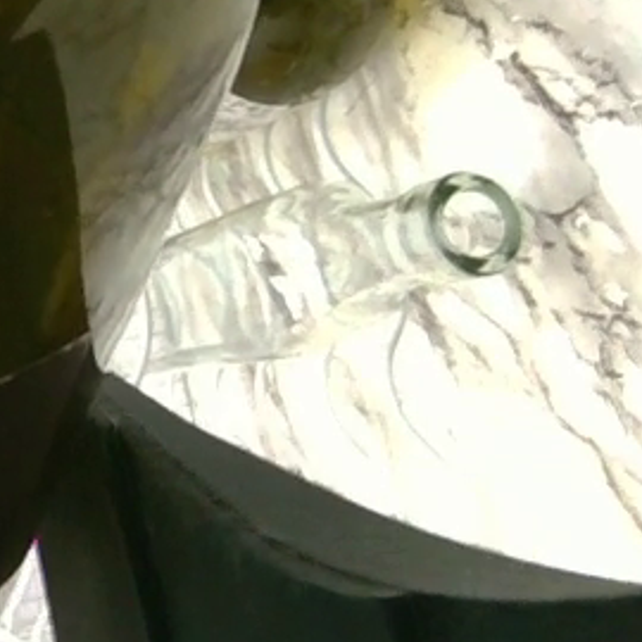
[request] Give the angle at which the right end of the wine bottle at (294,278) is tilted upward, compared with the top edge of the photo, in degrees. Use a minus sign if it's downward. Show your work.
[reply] Ends: right (519,203); left (100,343)
Result: 18
